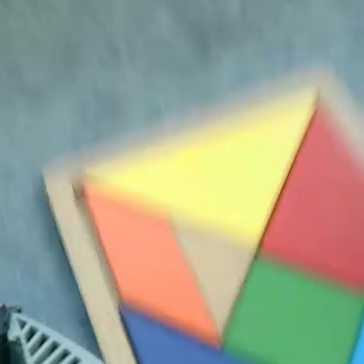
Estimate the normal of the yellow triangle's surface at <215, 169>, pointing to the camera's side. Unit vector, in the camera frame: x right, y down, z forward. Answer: x=0.08, y=-0.57, z=-0.82
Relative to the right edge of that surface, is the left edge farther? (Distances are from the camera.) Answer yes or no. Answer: No.
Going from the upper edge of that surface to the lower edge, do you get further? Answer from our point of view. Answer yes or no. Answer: No.
